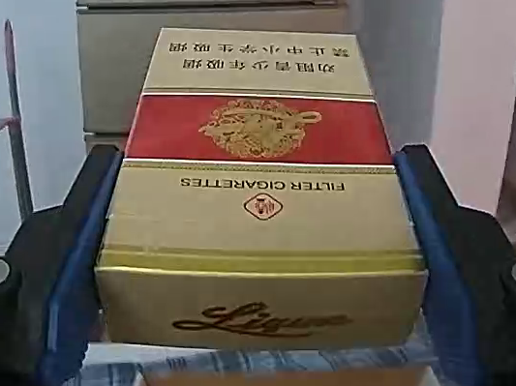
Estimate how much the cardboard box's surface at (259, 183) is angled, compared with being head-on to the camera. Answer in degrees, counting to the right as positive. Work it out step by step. Normal (right, down, forward): [0.05, -0.74, -0.68]
Result: 4
